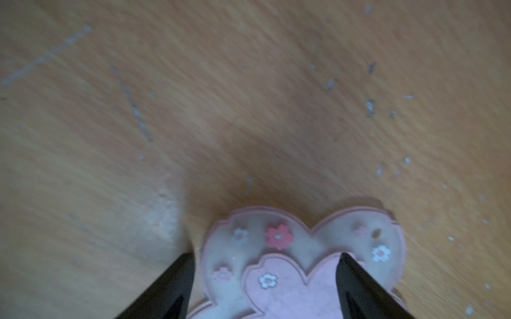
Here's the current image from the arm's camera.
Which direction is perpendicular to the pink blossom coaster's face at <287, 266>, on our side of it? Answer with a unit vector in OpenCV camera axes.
[0.09, 0.15, -0.98]
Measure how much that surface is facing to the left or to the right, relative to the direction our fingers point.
right by 6 degrees
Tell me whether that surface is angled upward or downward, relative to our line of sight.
down
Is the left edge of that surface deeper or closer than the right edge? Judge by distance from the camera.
closer
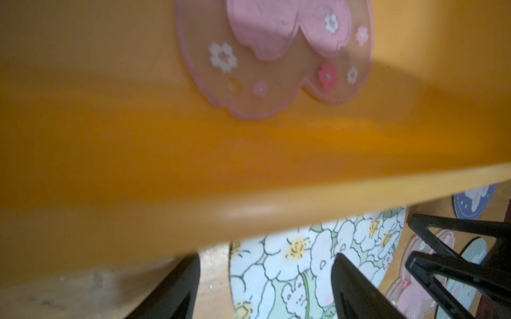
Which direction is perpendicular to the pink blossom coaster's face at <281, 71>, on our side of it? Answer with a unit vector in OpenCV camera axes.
[0.40, 0.22, -0.89]
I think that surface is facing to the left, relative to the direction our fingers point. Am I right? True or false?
false
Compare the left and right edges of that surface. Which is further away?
right
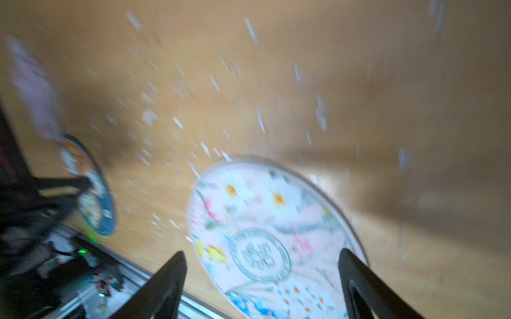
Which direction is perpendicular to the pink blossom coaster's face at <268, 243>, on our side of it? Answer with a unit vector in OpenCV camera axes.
[-0.45, 0.30, -0.84]
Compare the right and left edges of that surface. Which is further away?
left
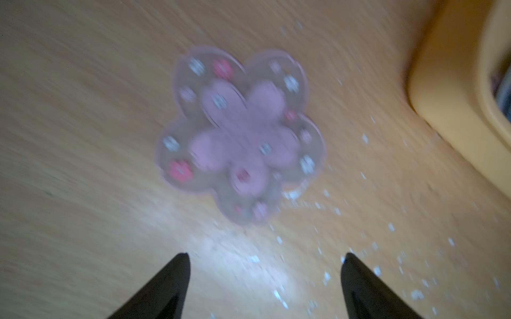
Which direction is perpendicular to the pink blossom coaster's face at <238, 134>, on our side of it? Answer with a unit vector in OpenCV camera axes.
[0.19, 0.08, -0.98]
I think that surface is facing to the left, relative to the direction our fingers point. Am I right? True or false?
false
